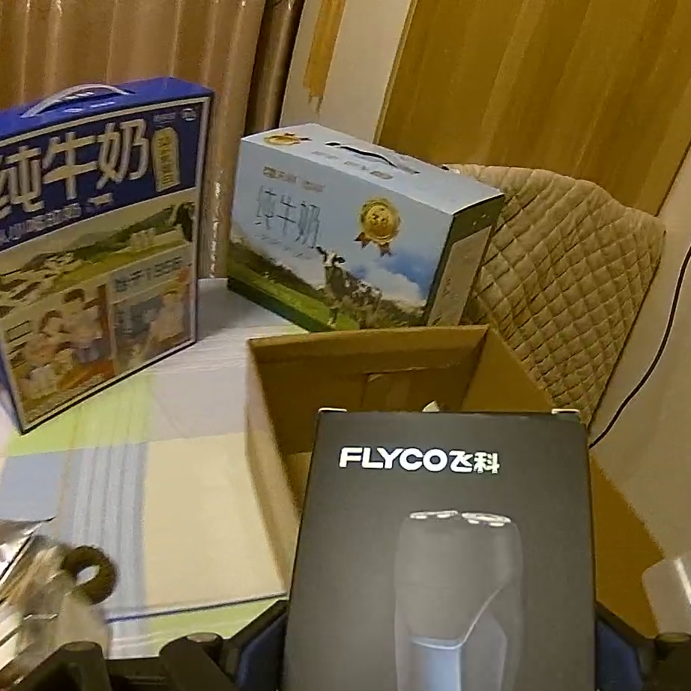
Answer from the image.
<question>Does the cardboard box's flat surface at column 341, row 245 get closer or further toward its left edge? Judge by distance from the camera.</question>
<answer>further</answer>
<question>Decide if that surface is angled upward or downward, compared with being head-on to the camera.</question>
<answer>down</answer>
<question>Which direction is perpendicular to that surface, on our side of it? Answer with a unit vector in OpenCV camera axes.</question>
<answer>x=-0.58, y=0.38, z=-0.72</answer>
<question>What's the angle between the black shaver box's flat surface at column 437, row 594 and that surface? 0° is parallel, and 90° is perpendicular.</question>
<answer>66°</answer>
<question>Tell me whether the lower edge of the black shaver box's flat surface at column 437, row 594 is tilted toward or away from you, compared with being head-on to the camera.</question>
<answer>toward</answer>
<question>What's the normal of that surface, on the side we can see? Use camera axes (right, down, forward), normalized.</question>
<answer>x=-0.17, y=-0.62, z=-0.76</answer>
